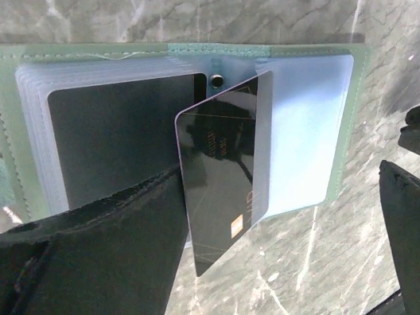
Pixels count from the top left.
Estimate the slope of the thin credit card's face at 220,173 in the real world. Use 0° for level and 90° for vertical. 20°
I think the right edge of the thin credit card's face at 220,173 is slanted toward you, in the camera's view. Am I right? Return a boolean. False
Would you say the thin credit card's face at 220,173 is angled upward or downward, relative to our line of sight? Down
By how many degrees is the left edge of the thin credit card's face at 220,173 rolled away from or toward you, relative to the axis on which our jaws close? Toward by 49°
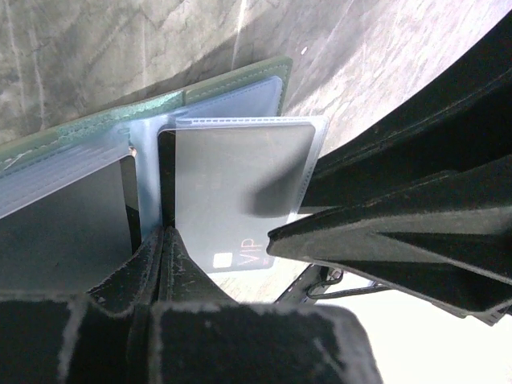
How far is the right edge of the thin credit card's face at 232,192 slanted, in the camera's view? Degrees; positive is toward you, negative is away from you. -15
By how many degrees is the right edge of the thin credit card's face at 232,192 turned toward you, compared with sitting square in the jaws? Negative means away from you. -5
